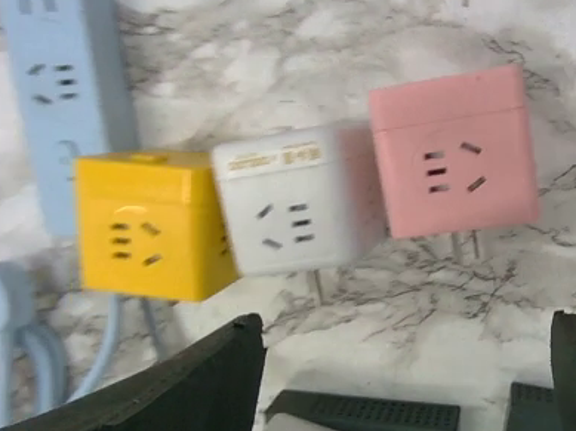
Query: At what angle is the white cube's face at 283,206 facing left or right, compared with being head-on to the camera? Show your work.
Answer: Normal (right, down, forward): [-0.36, 0.19, -0.91]
Result: 22 degrees left
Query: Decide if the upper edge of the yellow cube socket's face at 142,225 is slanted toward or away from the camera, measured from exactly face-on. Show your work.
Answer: Normal (right, down, forward): [-0.37, 0.17, -0.91]
Result: Toward the camera
